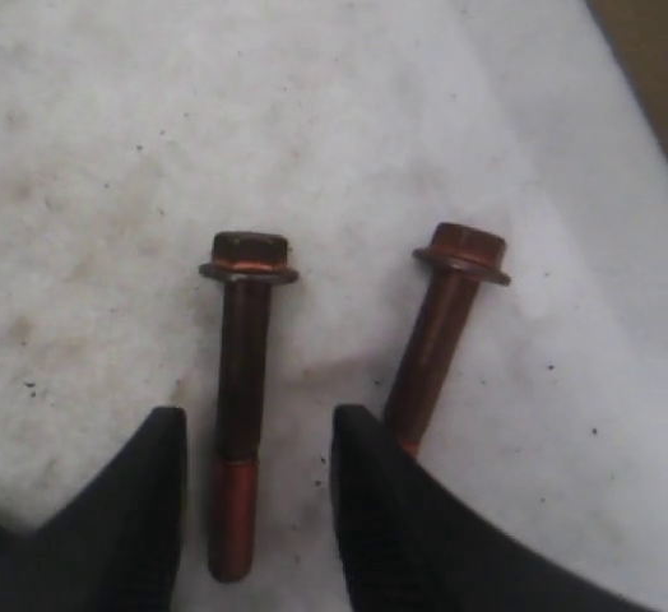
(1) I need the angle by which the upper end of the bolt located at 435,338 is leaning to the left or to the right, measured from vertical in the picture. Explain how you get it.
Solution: Ends: upper 475,229; lower 395,447
Result: 20° to the right
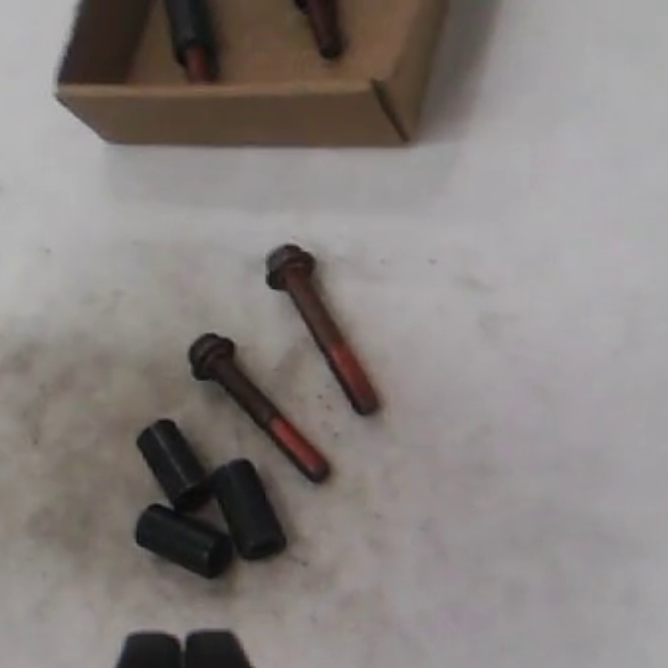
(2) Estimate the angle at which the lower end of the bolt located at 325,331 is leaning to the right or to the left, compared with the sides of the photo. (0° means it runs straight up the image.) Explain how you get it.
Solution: Ends: lower 372,413; upper 279,248
Result: 29° to the right
